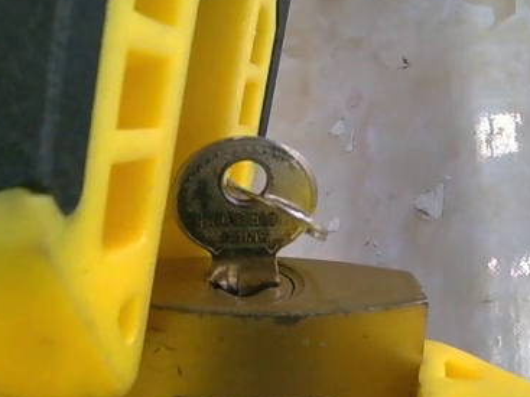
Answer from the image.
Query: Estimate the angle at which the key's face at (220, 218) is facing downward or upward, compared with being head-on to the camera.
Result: 14 degrees down
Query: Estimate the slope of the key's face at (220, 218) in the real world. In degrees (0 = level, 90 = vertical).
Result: 41 degrees
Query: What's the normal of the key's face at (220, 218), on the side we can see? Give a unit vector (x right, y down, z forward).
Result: [0.02, 0.21, -0.98]
